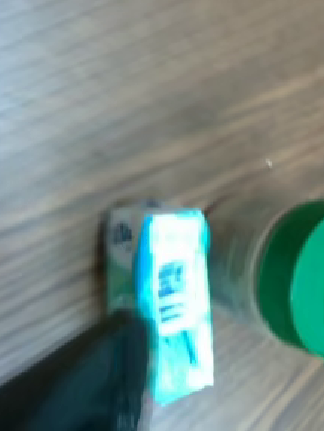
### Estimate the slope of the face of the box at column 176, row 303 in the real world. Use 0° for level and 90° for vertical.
5°

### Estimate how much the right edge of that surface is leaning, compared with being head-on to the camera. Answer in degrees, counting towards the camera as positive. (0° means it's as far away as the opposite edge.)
-23

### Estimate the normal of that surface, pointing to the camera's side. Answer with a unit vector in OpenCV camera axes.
x=0.36, y=0.05, z=-0.93

